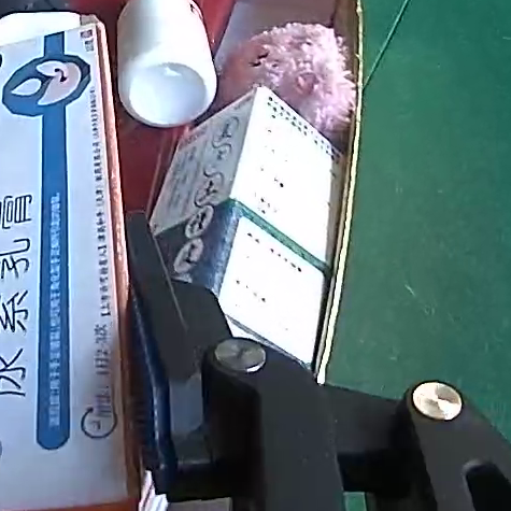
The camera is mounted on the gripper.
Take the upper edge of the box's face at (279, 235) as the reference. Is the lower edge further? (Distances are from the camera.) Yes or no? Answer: No
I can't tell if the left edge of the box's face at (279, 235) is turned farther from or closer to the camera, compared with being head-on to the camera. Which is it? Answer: Closer
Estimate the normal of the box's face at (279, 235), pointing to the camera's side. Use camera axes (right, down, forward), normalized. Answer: [0.65, -0.35, -0.67]
